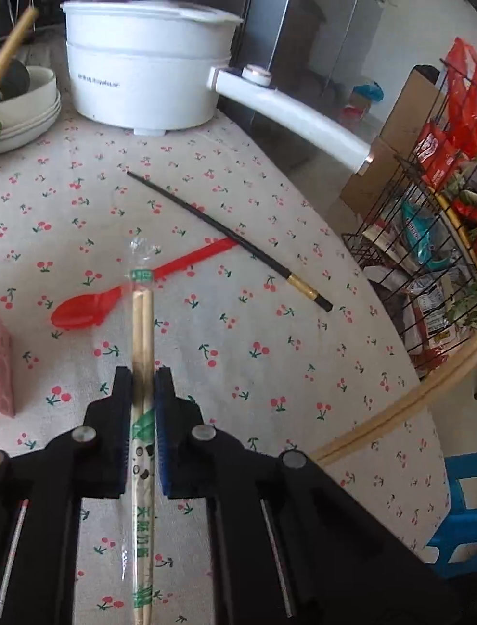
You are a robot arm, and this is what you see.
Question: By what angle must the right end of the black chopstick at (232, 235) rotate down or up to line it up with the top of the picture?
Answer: Turn it up by 34°

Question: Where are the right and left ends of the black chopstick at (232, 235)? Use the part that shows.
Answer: (331, 309) and (126, 171)

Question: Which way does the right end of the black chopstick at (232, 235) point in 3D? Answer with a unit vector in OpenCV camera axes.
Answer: (0.80, 0.60, 0.00)

